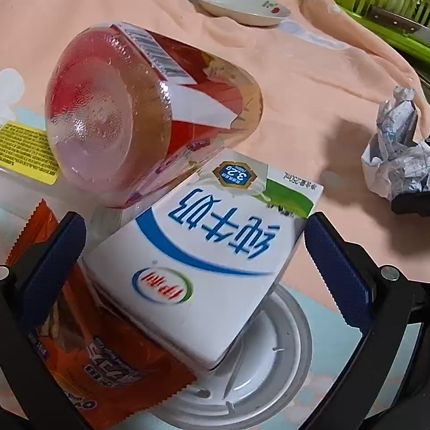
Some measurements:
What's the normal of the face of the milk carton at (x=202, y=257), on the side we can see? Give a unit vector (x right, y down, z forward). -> [0.12, -0.70, -0.71]
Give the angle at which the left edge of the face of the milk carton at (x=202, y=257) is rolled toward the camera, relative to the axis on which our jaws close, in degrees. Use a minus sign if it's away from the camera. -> 4
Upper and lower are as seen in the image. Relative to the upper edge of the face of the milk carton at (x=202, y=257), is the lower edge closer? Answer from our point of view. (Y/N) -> Y
